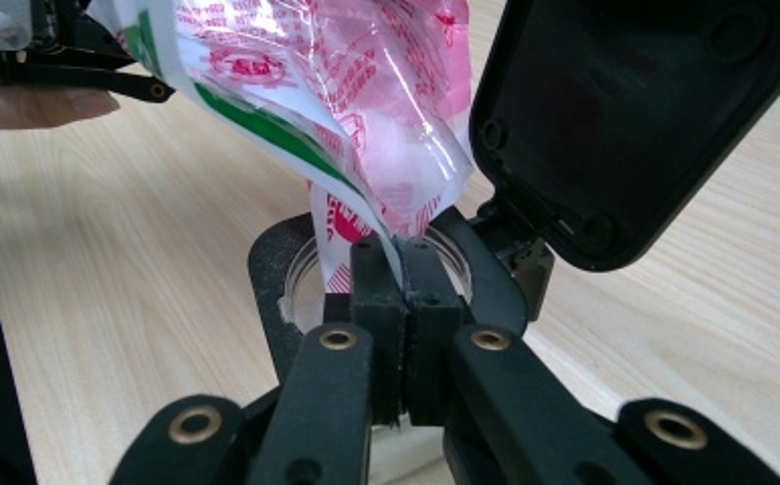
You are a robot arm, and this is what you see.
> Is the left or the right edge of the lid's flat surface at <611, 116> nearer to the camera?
right
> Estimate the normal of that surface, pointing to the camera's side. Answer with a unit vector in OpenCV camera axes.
[-0.91, 0.17, -0.38]
